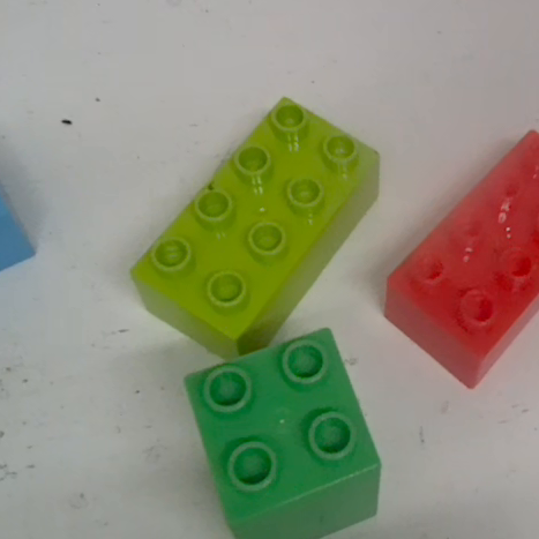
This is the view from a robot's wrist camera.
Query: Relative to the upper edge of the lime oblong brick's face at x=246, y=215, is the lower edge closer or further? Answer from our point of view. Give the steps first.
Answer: Normal (right, down, forward): (-0.07, -0.52, -0.85)
Result: closer
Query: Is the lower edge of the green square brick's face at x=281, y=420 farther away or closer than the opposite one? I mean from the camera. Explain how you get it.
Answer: Normal (right, down, forward): (-0.07, -0.49, -0.87)
Result: closer
